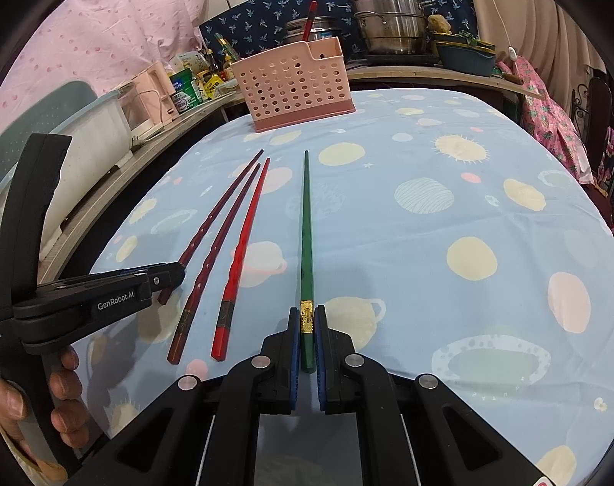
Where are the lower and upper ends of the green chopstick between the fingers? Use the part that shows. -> (307, 373) and (305, 151)
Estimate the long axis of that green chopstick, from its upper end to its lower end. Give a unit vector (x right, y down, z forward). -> [0.01, 0.68, -0.74]
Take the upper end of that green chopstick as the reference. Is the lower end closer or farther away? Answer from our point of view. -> Closer.
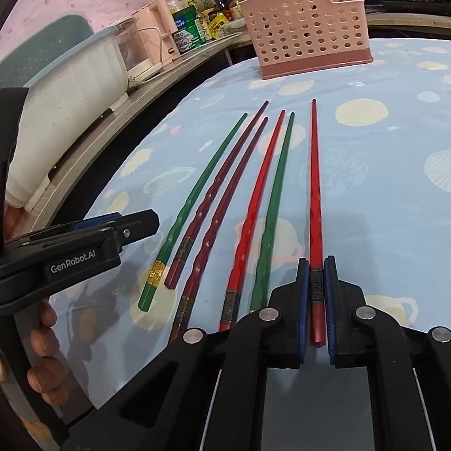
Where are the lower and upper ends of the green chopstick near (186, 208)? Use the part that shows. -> (141, 310) and (246, 113)
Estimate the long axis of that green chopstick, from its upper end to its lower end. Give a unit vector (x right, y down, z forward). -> [-0.35, 0.81, -0.47]
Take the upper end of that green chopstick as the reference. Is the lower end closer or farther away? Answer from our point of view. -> Closer.
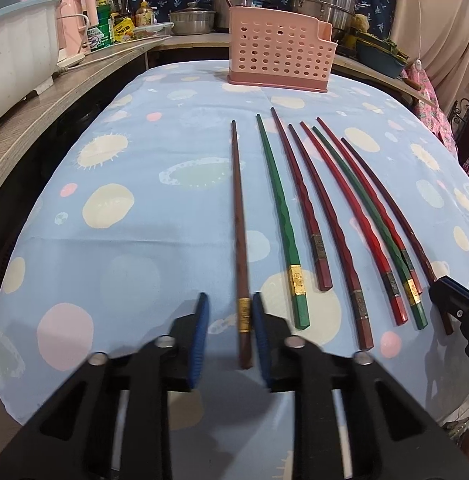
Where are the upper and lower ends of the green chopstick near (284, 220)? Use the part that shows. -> (257, 114) and (303, 329)
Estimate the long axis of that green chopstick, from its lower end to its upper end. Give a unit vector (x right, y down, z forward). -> [-0.04, -0.84, 0.54]
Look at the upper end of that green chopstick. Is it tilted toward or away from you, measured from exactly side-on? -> Away.
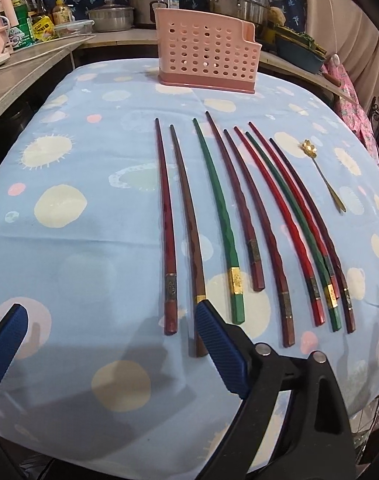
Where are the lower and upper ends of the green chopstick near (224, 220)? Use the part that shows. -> (238, 324) and (193, 118)
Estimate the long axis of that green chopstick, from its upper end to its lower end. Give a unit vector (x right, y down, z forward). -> [0.09, 0.86, -0.50]
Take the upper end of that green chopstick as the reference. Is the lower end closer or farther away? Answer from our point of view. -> Closer.
